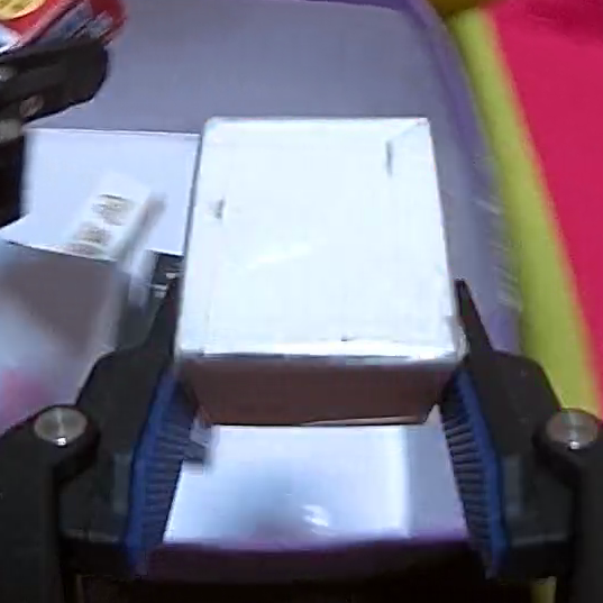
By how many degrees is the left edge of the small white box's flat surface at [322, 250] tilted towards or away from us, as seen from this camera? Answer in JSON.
{"direction": "towards", "degrees": 2}
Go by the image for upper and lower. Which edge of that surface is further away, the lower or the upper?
Upper
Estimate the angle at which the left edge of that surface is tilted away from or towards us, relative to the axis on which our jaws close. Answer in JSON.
{"direction": "towards", "degrees": 1}
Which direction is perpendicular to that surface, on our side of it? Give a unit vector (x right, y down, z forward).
x=0.00, y=-0.44, z=-0.90
